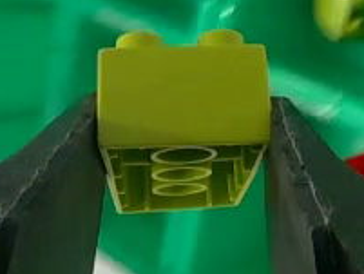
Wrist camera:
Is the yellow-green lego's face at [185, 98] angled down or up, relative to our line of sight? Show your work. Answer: Normal (right, down, forward): (0.06, -0.18, -0.98)
Result: Up
